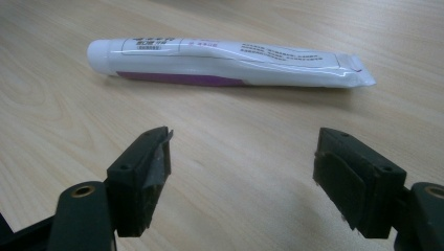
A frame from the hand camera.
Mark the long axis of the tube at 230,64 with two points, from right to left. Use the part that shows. 376,73 and 88,57
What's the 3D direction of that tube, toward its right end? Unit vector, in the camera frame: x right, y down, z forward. [0.98, 0.10, -0.18]
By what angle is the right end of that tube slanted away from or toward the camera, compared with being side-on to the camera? Toward by 13°
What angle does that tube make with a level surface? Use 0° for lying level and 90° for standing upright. 2°
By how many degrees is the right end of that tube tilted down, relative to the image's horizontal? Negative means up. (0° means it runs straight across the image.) 3
